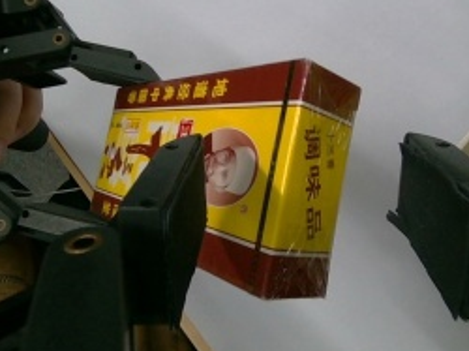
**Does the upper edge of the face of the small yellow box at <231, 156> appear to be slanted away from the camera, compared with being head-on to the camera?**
Yes.

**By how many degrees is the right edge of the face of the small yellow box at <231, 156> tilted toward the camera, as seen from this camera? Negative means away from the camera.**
49

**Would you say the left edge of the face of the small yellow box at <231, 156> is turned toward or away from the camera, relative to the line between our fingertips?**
Away.

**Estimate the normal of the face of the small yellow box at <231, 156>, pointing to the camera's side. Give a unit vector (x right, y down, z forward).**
[-0.74, -0.10, -0.67]

